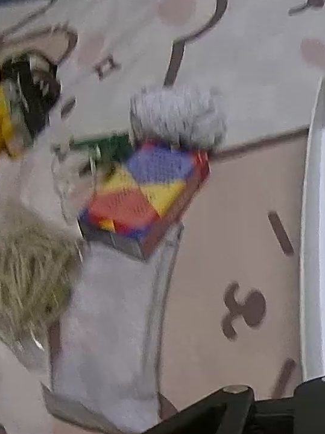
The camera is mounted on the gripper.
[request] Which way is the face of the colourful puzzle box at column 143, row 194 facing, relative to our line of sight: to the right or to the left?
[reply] left
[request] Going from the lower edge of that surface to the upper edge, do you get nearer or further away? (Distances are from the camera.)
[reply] further away
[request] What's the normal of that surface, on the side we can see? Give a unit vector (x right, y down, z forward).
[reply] x=-0.17, y=-0.72, z=-0.67
